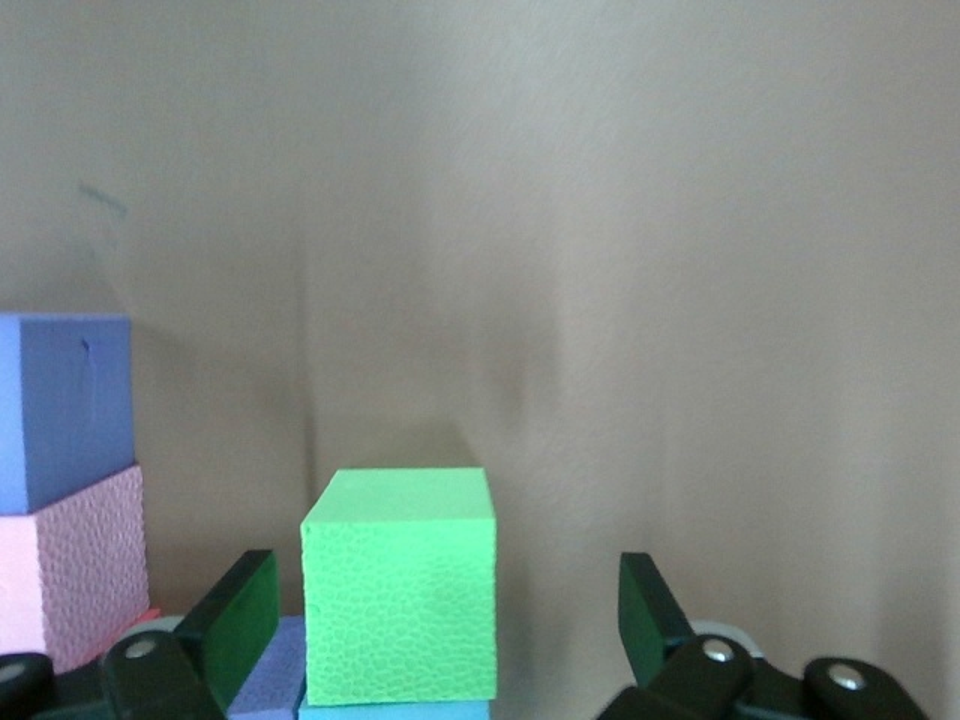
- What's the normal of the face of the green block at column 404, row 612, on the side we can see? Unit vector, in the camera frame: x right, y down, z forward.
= x=0.08, y=0.00, z=-1.00
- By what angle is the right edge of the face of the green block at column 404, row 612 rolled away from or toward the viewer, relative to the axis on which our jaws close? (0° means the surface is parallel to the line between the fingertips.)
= Away by 5°
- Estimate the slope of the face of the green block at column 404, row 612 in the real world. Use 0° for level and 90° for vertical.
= 4°
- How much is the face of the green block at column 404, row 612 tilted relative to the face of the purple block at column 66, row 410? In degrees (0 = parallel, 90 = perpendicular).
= 88°
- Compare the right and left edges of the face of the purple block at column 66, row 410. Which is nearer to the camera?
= Left
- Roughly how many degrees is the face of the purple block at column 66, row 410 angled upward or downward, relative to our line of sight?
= Down by 2°
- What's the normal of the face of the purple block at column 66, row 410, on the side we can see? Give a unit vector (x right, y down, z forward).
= x=1.00, y=0.00, z=0.05
